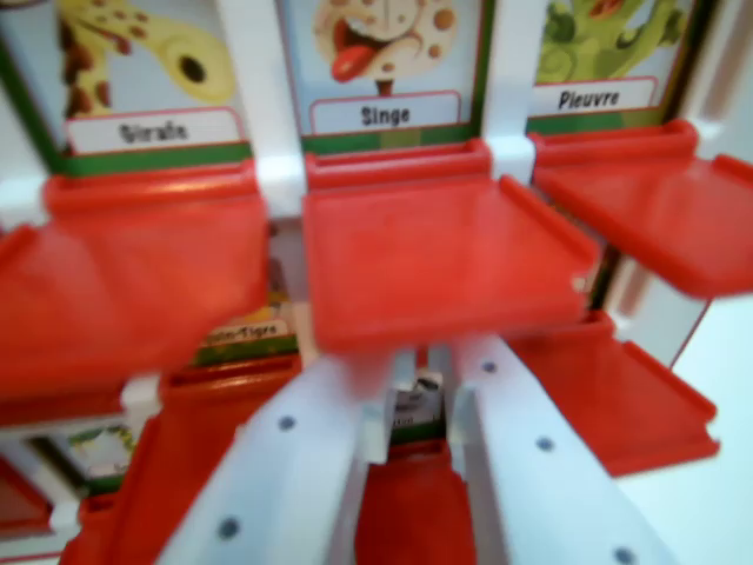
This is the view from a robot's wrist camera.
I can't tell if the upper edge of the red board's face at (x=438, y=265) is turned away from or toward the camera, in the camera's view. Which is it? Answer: Away.
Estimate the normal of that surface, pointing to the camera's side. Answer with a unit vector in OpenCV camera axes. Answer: [-0.06, -0.78, -0.63]
